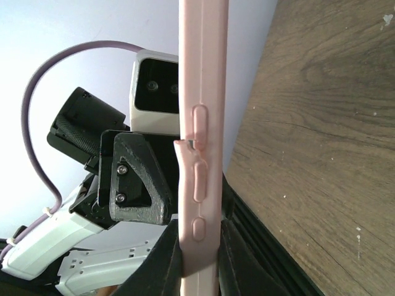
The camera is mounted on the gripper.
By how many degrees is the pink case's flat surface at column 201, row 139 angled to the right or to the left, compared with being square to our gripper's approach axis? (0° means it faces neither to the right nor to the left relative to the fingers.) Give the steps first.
Normal (right, down, forward): [0.12, 0.16, -0.98]
Fingers: [0.01, -0.42, 0.91]
Result: to the right by 8 deg
